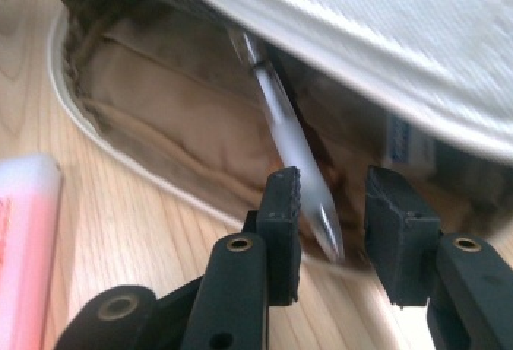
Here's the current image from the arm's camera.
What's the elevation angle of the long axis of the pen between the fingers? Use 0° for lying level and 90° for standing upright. 7°
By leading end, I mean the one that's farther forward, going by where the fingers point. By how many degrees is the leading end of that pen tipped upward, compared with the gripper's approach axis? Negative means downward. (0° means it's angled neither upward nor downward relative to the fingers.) 43
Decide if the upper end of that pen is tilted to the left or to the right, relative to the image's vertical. to the left
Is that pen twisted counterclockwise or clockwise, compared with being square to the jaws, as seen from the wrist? counterclockwise
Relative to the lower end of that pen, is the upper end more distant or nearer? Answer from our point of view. more distant
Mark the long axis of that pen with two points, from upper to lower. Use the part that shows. (245, 24) and (340, 260)
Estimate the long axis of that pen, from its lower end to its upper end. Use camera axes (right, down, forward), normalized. x=-0.26, y=-0.82, z=0.51
